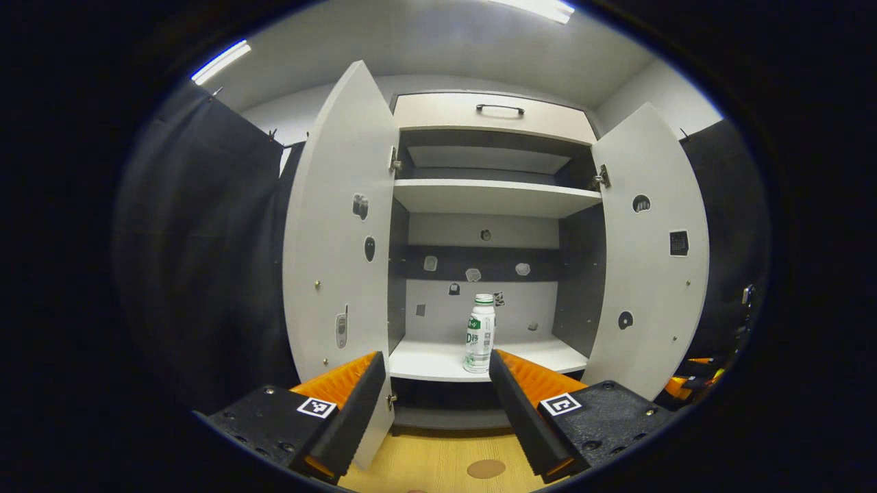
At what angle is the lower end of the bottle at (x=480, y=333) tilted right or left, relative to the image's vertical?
left by 8 degrees
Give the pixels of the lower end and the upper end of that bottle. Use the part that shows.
(x=474, y=372) and (x=485, y=293)
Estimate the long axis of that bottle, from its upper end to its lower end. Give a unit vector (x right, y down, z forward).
x=-0.07, y=0.99, z=-0.08
